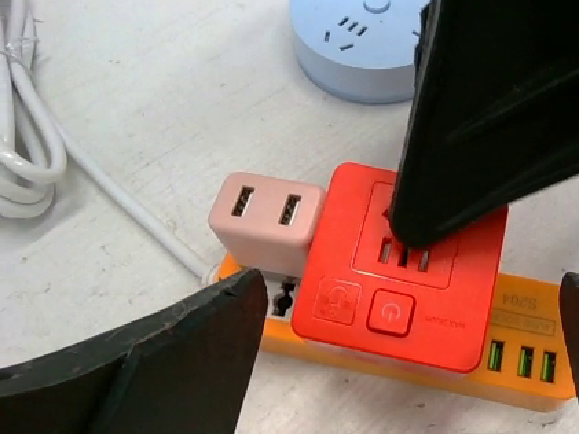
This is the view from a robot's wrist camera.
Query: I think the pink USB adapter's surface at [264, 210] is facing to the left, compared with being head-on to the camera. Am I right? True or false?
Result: True.
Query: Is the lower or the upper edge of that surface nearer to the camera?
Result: Lower.
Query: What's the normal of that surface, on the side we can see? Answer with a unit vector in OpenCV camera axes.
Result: (-0.26, -0.46, -0.85)
